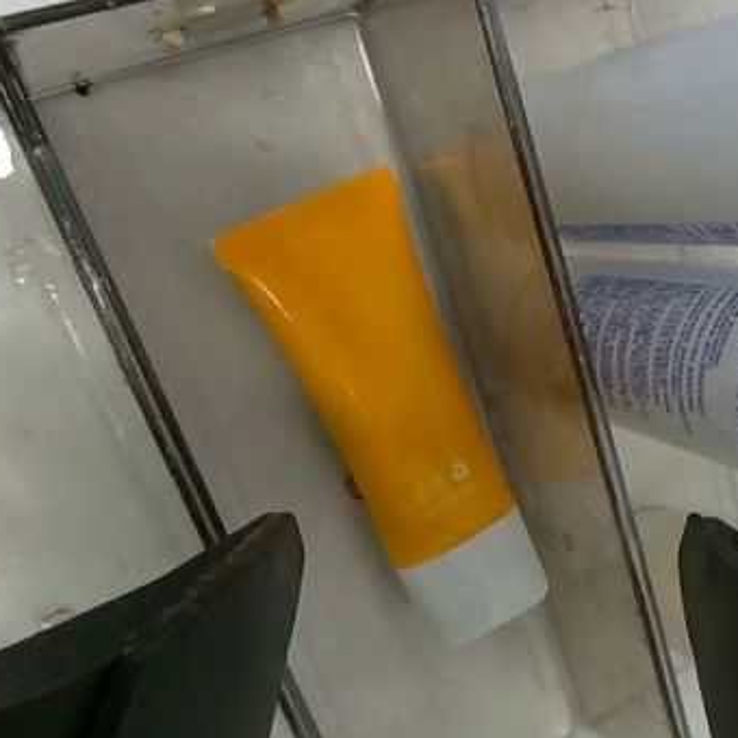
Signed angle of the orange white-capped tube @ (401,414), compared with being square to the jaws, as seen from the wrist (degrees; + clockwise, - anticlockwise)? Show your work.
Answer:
Ends: upper (304,197); lower (497,628)
Axis, lower to upper (right, down, forward): (-0.40, -0.90, -0.18)
Fingers: (0.10, -0.72, 0.68)
Result: -24
